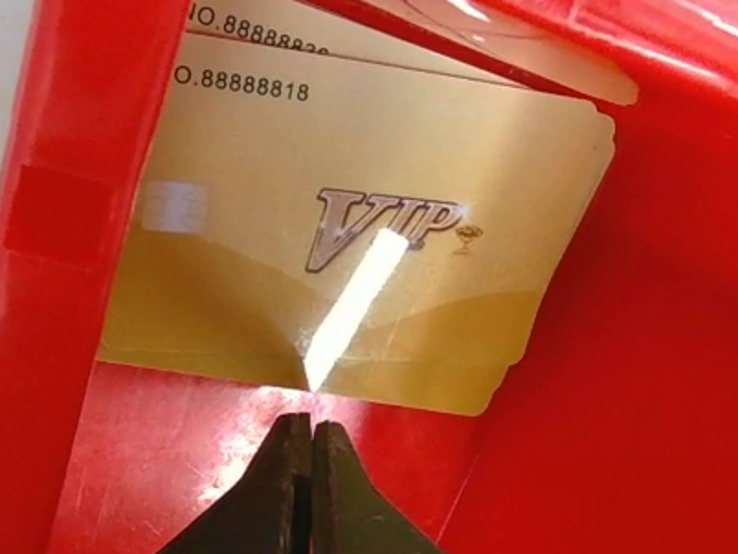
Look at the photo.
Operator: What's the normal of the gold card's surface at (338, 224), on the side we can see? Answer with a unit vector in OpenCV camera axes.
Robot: [0.37, 0.40, -0.84]
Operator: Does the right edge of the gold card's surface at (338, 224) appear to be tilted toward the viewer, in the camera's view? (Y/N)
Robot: N
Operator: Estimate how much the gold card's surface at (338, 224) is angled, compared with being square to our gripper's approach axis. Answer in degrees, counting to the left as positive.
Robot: -19
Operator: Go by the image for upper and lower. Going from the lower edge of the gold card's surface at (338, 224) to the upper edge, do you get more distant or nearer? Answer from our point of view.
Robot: Nearer.
